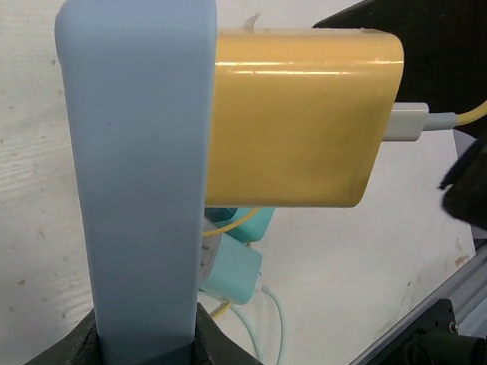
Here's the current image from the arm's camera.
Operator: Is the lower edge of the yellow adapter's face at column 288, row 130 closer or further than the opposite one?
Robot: Further.
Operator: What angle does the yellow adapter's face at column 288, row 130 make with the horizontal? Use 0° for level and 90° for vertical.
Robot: 47 degrees.
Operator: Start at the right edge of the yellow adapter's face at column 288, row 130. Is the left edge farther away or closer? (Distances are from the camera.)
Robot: Closer.
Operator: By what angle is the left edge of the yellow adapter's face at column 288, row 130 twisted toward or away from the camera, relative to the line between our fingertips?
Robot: 1 degree away from the camera.
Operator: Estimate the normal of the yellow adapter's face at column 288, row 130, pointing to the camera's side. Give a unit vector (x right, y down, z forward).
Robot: (0.15, 0.39, -0.91)
